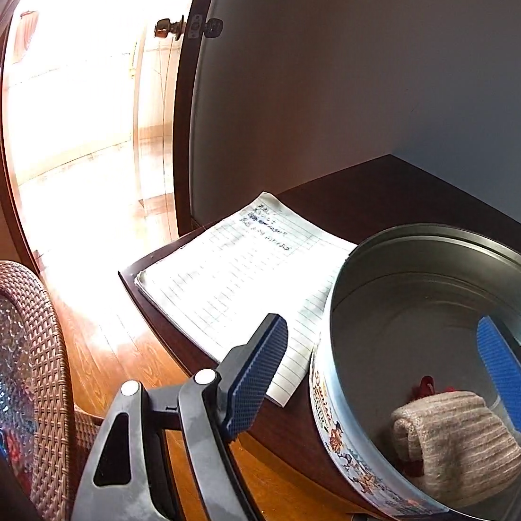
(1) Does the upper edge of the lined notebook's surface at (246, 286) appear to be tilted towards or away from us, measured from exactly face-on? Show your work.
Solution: Normal (right, down, forward): [0.04, -0.74, -0.67]
Result: away
